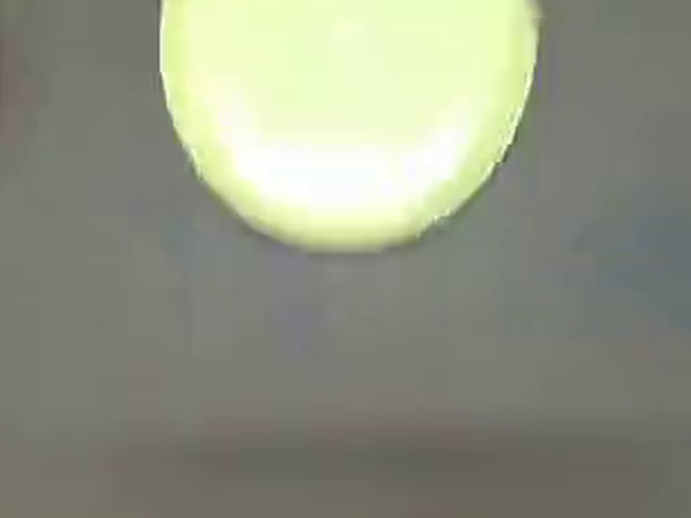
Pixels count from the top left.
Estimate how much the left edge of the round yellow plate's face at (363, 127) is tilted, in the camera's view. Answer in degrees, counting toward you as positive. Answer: 1
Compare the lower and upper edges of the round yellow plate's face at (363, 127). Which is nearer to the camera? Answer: the lower edge
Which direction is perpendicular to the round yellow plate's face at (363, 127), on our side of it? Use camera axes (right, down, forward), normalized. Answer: x=0.01, y=-0.08, z=-1.00
